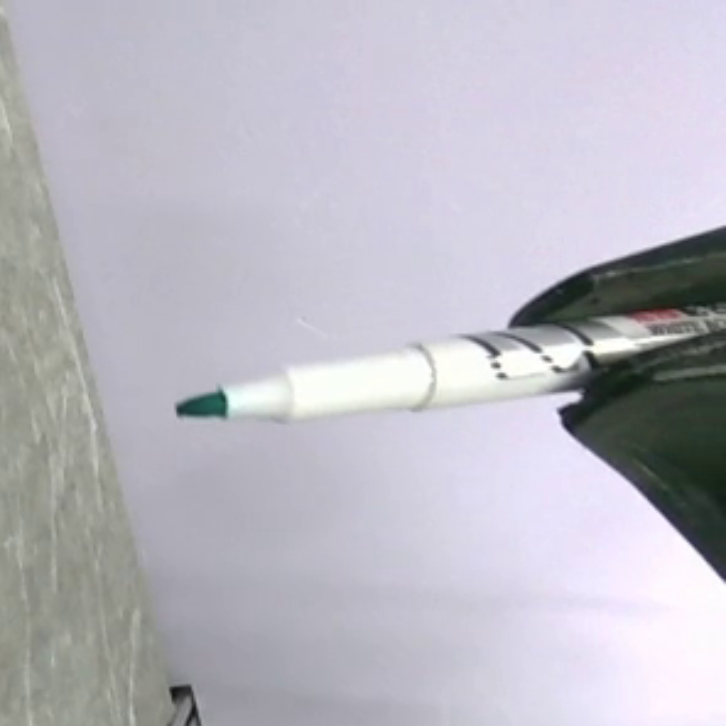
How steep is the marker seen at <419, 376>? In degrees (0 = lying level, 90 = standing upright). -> 59°.
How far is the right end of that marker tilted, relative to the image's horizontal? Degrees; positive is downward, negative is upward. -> -9
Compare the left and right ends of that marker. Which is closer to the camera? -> Left.
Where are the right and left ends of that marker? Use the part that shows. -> <725, 328> and <178, 414>
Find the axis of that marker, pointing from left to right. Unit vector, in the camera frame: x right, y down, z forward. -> [0.86, -0.10, 0.50]
